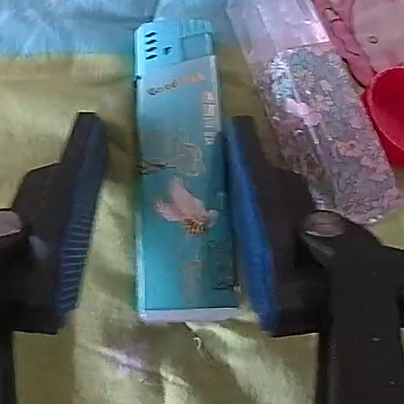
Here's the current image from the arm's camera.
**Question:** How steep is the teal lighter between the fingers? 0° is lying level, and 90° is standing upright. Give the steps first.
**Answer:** Ends: lower (x=188, y=321); upper (x=173, y=20)
Axis, upper to lower (right, down, forward): x=0.07, y=0.96, z=-0.27
Up: x=0.22, y=-0.29, z=-0.93
Result: 1°

